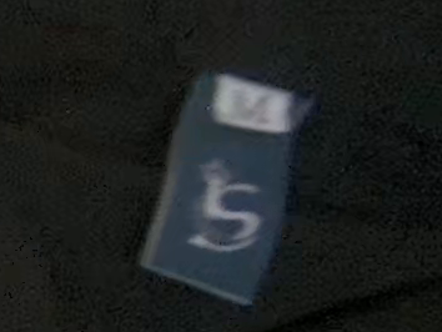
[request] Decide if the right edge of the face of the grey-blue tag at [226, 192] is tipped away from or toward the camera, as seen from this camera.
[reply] away
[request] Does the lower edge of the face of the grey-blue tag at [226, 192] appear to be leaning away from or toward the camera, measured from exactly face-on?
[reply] toward
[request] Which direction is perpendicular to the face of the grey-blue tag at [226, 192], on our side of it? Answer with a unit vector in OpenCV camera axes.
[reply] (0.44, -0.40, -0.80)
